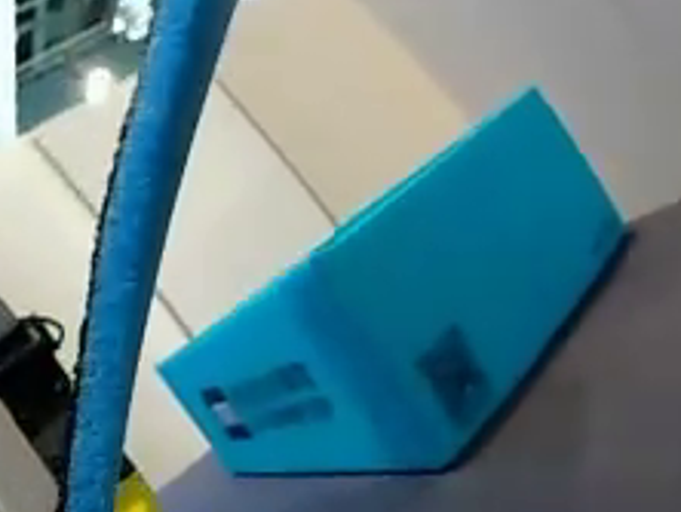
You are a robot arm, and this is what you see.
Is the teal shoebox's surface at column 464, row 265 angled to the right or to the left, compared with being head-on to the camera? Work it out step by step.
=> Normal (right, down, forward): x=0.50, y=-0.31, z=-0.81
Result: right
